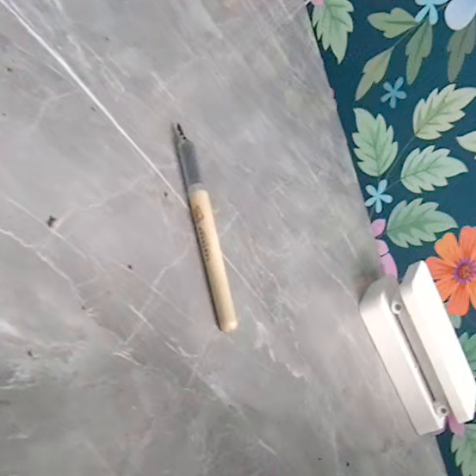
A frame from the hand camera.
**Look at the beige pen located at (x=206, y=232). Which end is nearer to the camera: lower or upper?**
Lower

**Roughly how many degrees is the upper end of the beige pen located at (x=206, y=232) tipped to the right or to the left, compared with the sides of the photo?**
Left by 14 degrees

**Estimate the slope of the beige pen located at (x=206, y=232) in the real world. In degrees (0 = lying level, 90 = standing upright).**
1 degree

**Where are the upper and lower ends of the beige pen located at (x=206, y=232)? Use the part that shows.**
(x=179, y=124) and (x=230, y=330)

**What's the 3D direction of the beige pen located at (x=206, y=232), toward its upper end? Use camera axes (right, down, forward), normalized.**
x=-0.25, y=-0.87, z=0.43

